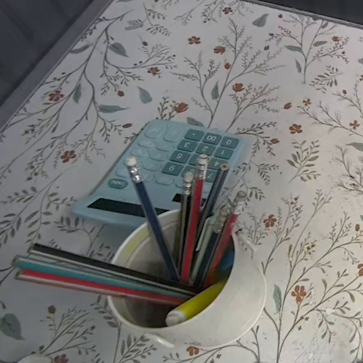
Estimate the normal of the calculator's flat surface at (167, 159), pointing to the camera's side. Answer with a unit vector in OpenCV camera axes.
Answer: (-0.27, -0.59, -0.76)
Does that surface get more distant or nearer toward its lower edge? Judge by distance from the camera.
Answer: Nearer
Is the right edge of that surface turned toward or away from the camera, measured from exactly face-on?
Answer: Toward
